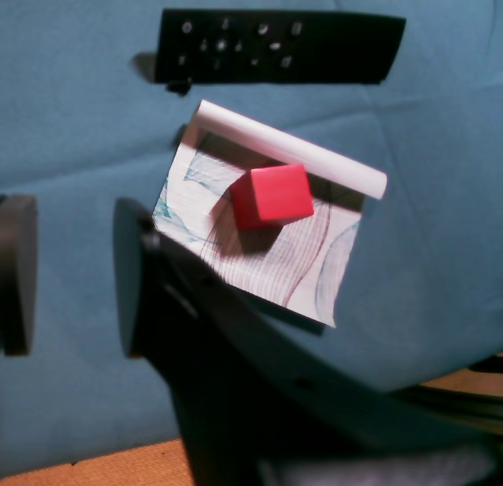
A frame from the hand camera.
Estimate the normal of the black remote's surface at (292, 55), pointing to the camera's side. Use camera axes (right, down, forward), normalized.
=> x=0.37, y=0.56, z=-0.74
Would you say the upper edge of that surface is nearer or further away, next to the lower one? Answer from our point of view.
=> Nearer.
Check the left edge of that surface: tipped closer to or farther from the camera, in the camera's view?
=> Closer.
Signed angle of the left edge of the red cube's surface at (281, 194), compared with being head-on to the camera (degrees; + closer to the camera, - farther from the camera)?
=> 27
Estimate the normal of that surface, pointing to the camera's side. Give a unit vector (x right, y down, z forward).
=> x=0.39, y=-0.05, z=-0.92
